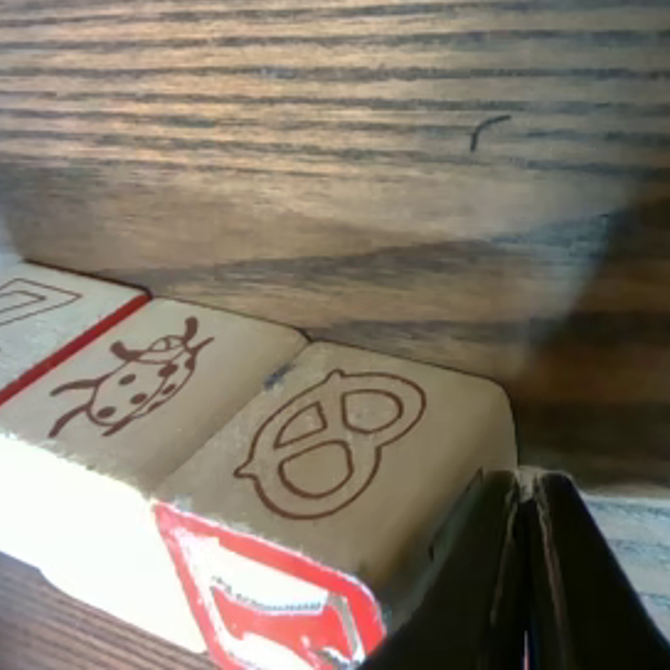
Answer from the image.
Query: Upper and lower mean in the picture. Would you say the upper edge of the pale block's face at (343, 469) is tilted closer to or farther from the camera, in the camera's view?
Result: Farther from the camera
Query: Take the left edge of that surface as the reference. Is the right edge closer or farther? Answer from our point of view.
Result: Closer
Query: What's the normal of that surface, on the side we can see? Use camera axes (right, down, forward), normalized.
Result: (-0.19, -0.78, -0.59)
